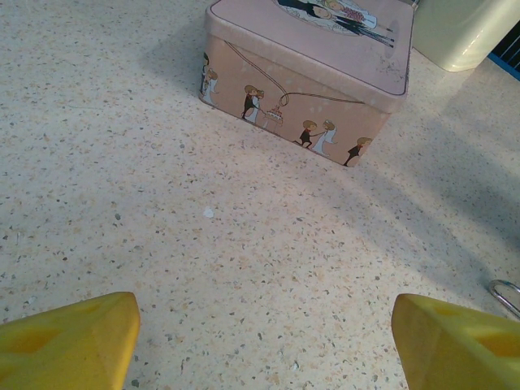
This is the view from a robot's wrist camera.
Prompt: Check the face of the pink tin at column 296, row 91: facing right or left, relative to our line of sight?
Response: left

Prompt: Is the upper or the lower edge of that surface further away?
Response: lower

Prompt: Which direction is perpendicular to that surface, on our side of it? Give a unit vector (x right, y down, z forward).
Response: x=-0.35, y=0.70, z=-0.62

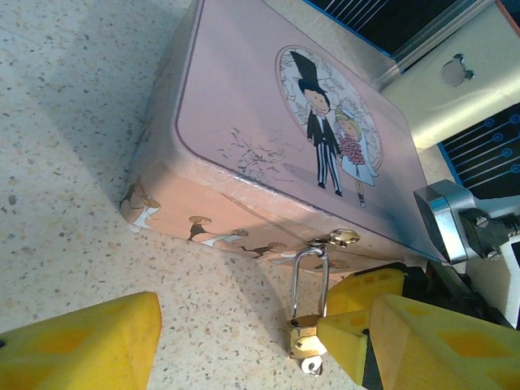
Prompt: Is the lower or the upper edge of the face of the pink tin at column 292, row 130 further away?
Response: upper

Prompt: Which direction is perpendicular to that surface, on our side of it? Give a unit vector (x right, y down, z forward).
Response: x=0.59, y=-0.42, z=-0.69

